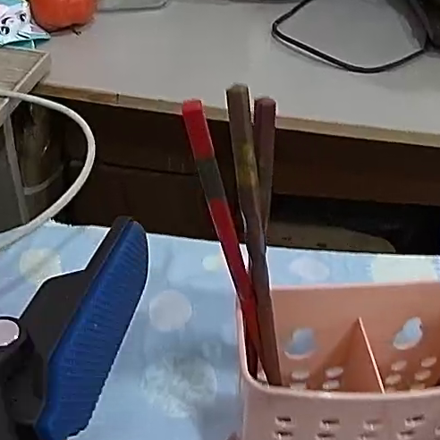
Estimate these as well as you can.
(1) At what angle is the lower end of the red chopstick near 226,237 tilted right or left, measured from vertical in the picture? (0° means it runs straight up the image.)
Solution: Right by 16 deg
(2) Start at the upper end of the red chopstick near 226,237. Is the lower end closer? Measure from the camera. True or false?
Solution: False
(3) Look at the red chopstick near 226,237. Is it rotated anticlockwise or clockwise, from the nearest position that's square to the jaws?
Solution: Anticlockwise
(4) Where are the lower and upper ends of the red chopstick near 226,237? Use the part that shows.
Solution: 267,373 and 191,99
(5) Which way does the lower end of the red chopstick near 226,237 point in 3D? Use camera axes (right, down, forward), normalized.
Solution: (0.21, 0.80, 0.57)
